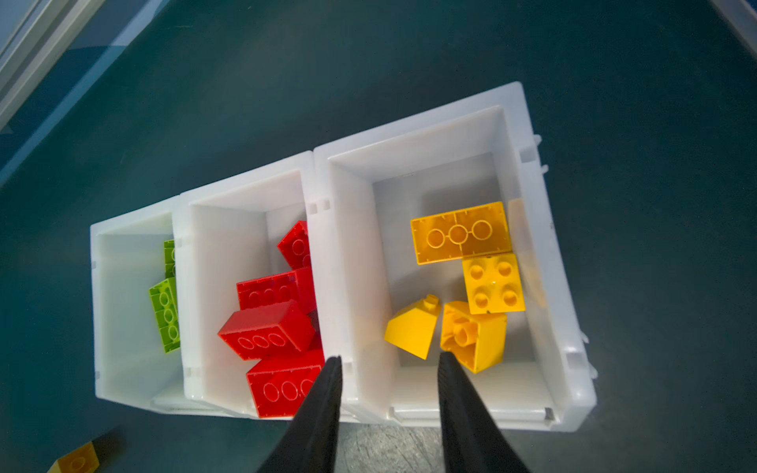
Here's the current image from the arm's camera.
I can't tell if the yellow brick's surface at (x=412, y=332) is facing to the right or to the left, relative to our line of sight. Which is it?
left

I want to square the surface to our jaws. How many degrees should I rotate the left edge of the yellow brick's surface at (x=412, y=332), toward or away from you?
turn it toward me by 22 deg

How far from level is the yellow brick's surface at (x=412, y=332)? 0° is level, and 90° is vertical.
4 deg

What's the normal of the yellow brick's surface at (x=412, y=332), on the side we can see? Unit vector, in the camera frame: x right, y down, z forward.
x=-0.37, y=-0.06, z=-0.93

